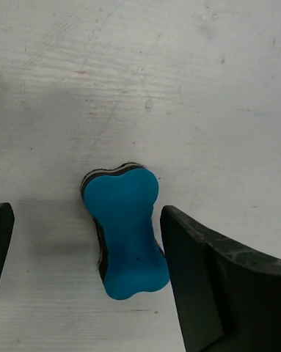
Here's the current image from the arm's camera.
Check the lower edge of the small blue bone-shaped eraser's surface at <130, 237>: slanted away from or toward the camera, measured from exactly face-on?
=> away
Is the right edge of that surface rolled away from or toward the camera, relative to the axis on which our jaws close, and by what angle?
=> 7° away
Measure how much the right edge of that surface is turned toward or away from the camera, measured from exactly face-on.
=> 14° away
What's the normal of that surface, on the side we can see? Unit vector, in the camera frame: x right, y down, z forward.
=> x=0.26, y=0.22, z=-0.94
